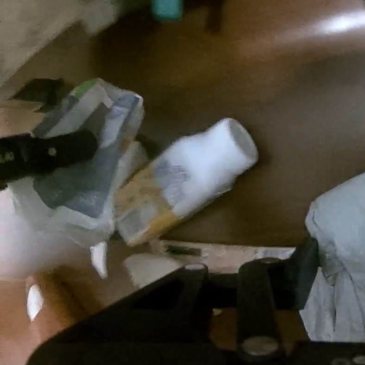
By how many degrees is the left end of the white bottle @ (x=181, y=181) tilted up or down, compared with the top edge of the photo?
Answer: Down by 35°.
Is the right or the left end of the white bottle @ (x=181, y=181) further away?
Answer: The left end.
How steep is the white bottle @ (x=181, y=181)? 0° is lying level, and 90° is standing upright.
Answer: 8°.
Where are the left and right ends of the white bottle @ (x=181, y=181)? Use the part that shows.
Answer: (x=115, y=229) and (x=250, y=135)
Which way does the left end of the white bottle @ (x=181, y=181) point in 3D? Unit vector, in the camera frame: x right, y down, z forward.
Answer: [-0.76, 0.50, 0.41]
